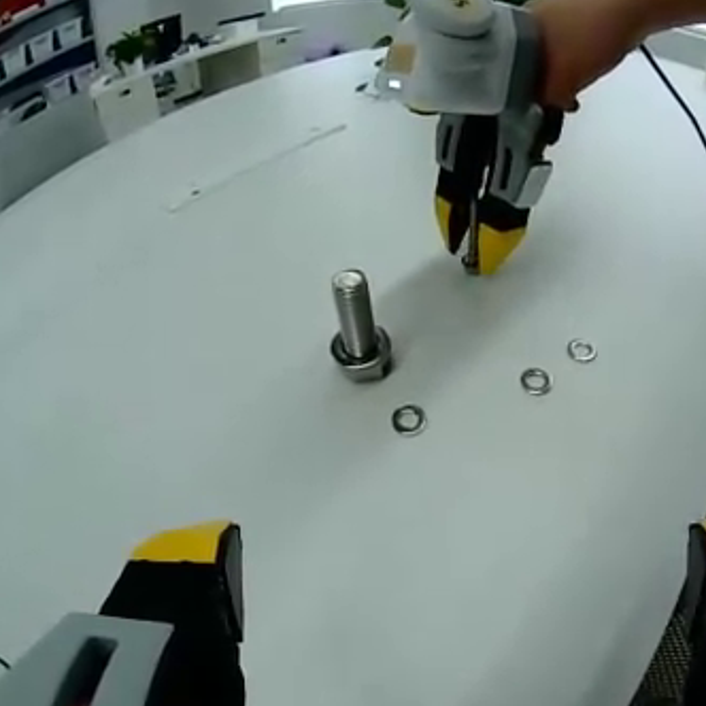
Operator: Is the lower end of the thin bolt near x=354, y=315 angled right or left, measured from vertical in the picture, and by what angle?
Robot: Right by 10°.
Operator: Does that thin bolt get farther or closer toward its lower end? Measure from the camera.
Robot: Farther.
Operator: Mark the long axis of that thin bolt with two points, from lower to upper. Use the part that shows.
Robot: x=363, y=359 and x=346, y=270
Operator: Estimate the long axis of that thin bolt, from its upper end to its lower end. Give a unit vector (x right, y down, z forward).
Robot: [0.16, 0.74, 0.65]
